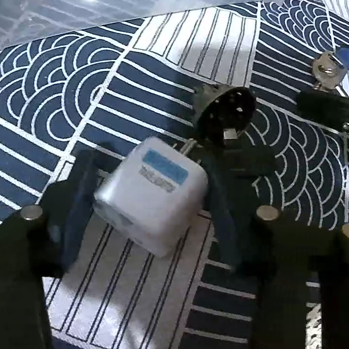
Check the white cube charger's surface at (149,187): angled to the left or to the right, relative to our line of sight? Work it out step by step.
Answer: Normal (right, down, forward): [0.23, -0.21, -0.95]
Result: to the right
